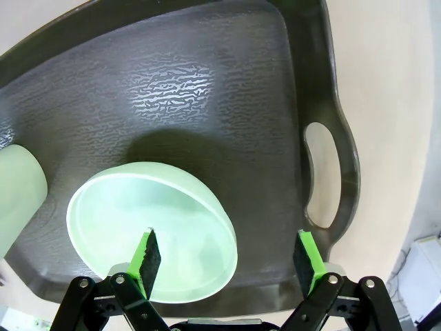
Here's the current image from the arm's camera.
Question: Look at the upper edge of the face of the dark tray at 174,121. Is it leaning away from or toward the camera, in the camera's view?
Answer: Toward the camera

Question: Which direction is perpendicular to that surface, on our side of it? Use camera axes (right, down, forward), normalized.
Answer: (-0.04, 0.46, -0.89)

